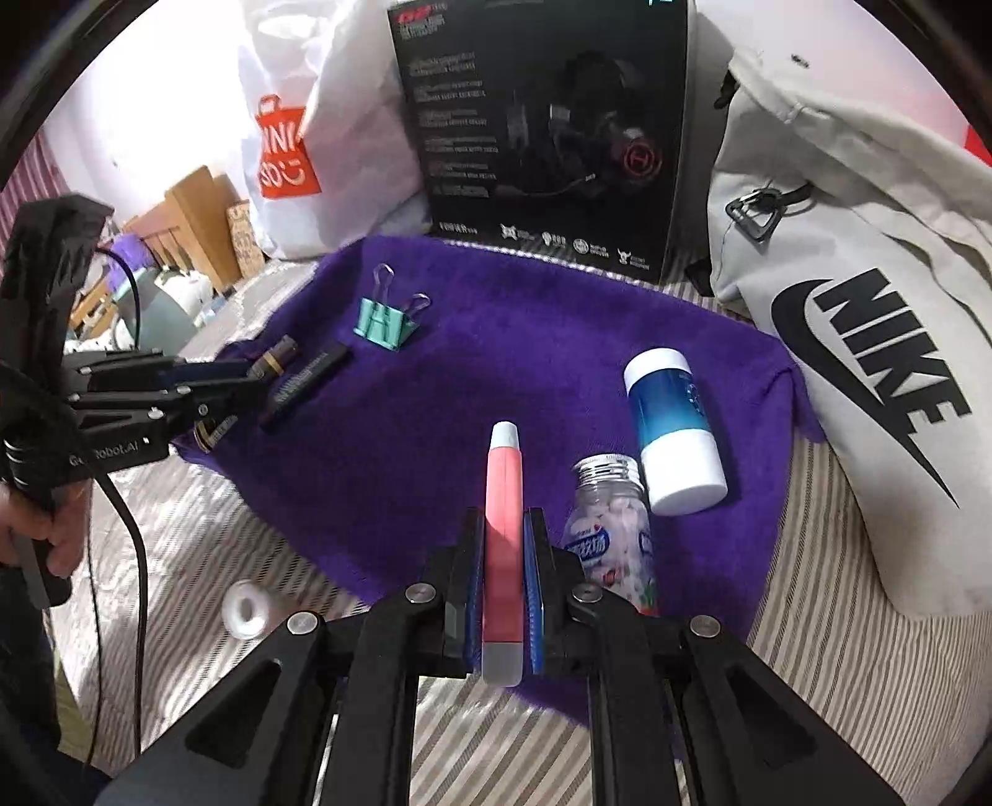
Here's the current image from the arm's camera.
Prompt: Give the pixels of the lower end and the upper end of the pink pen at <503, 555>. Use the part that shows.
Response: <502, 686> and <504, 422>

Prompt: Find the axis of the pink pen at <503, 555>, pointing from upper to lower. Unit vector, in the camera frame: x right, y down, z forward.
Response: [-0.02, 0.76, -0.65]

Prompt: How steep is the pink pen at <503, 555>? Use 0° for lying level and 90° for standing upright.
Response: 5°.

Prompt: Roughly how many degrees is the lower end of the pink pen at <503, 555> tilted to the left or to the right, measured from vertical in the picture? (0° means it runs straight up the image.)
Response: 0°.

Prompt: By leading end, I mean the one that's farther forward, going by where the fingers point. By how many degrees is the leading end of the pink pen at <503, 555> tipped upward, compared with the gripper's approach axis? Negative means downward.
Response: 38

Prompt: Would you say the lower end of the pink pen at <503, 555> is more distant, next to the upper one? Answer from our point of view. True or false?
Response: False.

